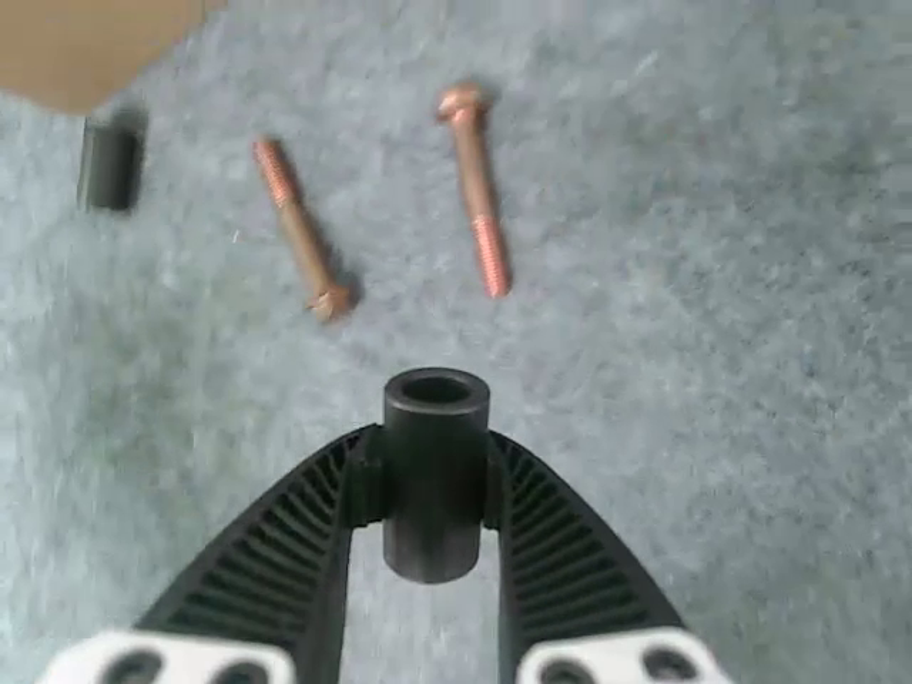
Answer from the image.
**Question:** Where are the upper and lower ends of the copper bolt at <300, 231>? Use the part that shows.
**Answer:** <260, 138> and <336, 317>

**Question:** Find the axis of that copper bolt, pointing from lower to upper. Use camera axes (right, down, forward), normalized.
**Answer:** x=-0.40, y=-0.91, z=0.13

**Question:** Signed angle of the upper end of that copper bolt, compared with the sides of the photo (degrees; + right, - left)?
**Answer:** -23

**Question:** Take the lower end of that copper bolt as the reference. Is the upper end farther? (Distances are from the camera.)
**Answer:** yep

